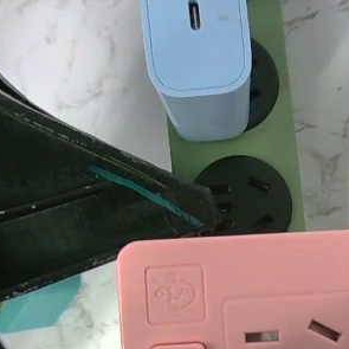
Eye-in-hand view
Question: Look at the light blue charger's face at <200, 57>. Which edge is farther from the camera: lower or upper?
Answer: upper

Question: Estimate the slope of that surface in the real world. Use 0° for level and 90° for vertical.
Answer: 31°

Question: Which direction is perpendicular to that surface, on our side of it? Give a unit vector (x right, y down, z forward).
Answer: [-0.11, -0.17, -0.98]

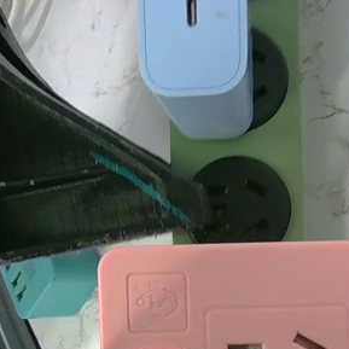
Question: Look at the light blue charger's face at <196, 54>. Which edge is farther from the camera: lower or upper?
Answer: upper

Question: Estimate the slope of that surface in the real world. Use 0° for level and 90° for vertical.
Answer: 36°

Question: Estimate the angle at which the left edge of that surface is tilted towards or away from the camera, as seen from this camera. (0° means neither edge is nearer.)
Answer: 7° away

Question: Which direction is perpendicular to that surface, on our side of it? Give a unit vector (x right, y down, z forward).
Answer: [-0.17, -0.17, -0.97]

